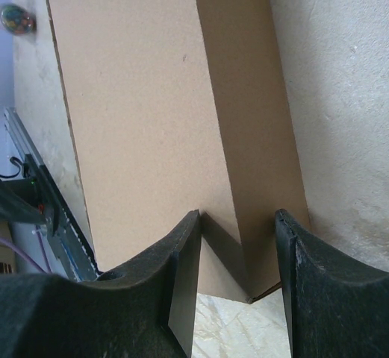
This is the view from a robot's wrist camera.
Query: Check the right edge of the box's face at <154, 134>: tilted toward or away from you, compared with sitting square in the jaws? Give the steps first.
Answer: Normal (right, down, forward): x=-0.78, y=0.13, z=-0.61
Line between the fingertips: x=0.99, y=-0.01, z=-0.17
Result: toward
